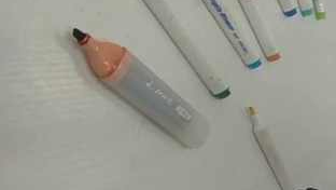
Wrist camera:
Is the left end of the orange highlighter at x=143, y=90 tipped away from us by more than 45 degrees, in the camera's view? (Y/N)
N
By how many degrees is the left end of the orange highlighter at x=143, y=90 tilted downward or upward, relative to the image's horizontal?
39 degrees up.
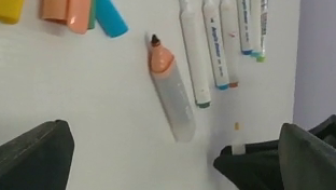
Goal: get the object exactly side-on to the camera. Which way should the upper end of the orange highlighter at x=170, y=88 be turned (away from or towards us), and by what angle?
Turn it 37 degrees away from us.
